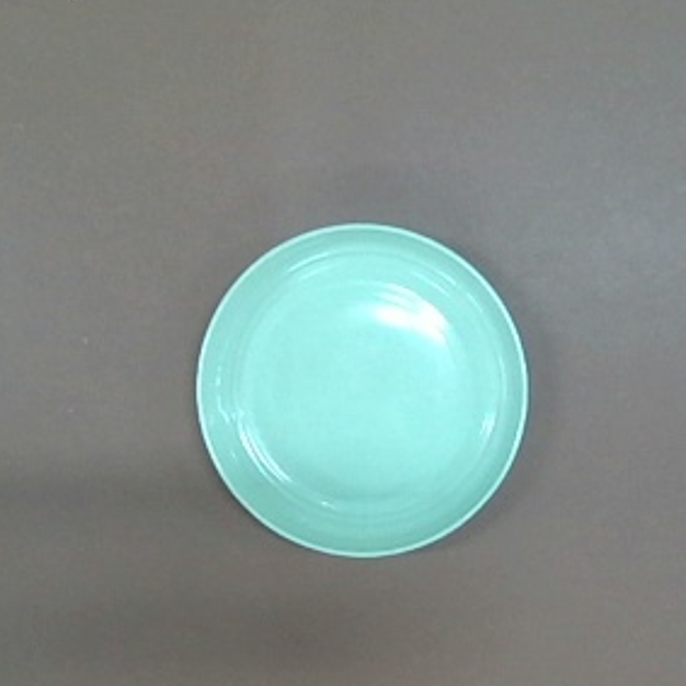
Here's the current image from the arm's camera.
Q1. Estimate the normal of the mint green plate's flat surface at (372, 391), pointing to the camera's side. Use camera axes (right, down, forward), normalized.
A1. x=-0.11, y=0.00, z=-0.99

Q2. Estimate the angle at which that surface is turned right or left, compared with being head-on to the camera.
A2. 5 degrees left.

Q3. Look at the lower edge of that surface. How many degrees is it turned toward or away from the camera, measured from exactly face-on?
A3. 3 degrees away.

